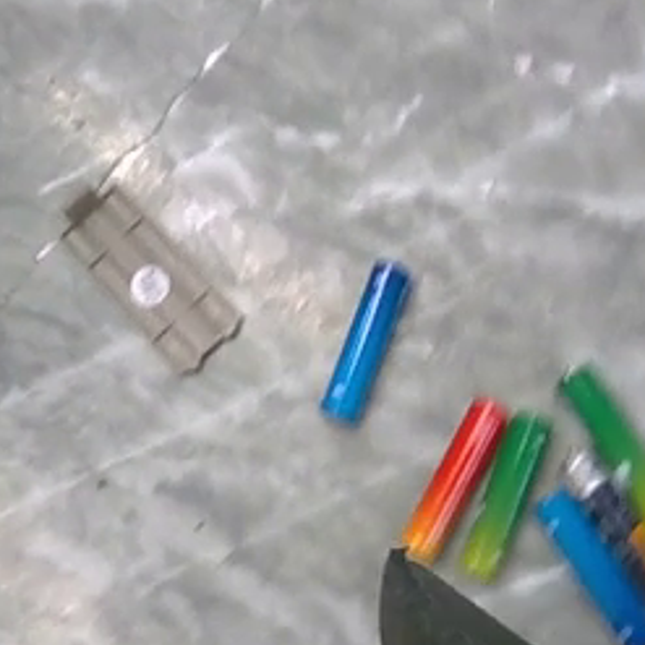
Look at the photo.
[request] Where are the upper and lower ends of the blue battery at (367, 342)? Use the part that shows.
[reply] (398, 263) and (337, 420)
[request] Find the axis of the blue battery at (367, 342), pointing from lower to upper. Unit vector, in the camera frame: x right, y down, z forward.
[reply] x=0.35, y=-0.91, z=0.21
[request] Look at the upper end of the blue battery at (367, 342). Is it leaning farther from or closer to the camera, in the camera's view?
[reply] farther from the camera
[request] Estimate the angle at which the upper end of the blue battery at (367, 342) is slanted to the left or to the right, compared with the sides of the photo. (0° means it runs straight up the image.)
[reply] 21° to the right
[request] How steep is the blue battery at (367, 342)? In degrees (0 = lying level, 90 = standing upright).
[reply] 2°
